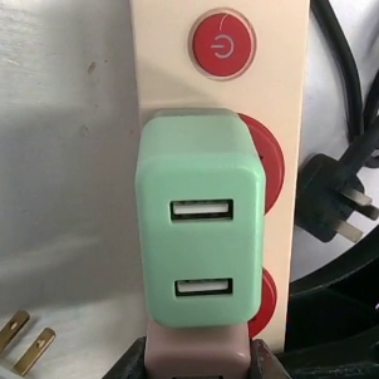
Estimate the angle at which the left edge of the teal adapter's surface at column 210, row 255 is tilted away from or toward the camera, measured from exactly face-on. 3 degrees toward
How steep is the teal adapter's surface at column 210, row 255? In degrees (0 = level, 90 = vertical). 39 degrees
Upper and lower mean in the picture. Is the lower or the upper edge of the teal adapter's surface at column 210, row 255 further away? Lower
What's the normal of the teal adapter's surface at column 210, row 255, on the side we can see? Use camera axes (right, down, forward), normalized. (0.01, 0.36, -0.93)
